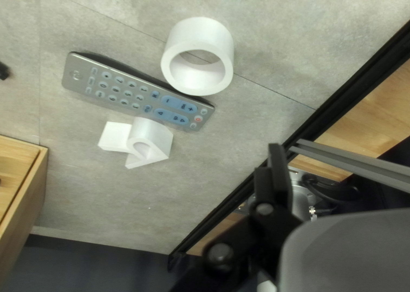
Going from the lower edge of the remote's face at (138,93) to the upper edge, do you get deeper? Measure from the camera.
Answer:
no
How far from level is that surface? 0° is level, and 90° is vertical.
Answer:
5°
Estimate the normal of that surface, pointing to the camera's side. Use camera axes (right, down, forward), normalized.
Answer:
[-0.01, 0.78, -0.63]
